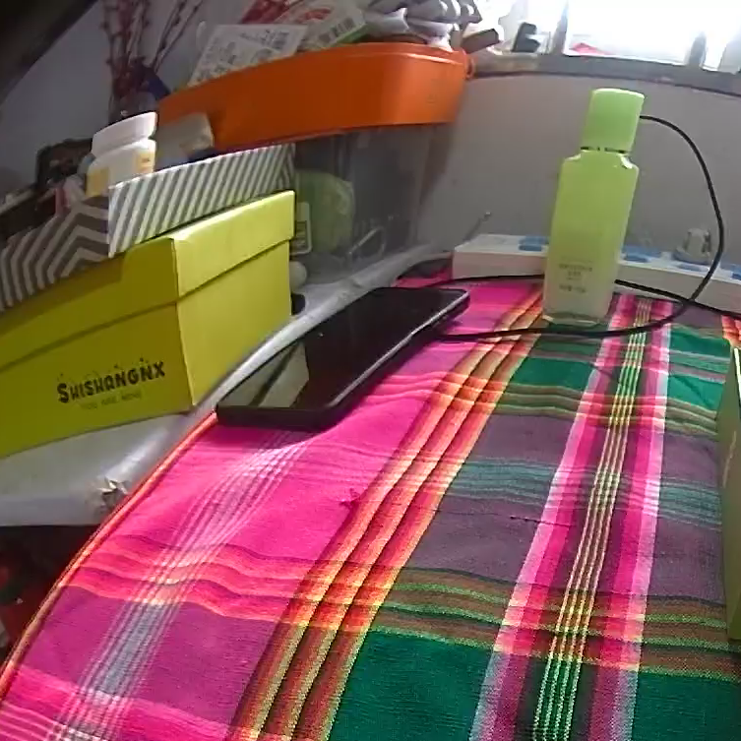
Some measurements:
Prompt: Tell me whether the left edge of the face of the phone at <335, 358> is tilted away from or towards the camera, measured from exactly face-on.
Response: Away from the camera.

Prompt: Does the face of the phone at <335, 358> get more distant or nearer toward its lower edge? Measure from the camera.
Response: Nearer.

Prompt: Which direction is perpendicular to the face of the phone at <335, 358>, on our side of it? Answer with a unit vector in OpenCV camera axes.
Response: [-0.16, -0.90, -0.40]

